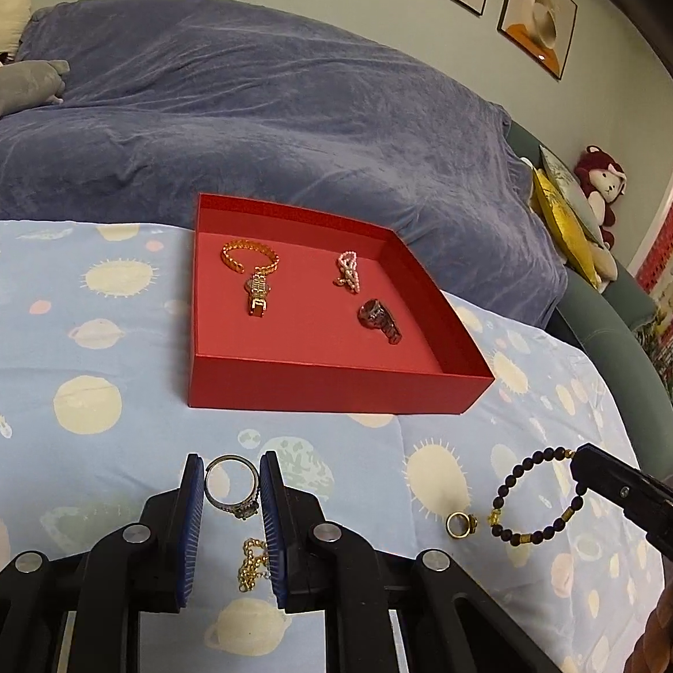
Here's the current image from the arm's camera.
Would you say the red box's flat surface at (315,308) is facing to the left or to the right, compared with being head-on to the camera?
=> right
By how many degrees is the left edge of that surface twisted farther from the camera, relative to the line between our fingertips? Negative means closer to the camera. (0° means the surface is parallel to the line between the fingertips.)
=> -9
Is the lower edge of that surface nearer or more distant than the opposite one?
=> nearer
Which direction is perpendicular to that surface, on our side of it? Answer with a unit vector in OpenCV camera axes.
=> [0.37, -0.69, -0.62]
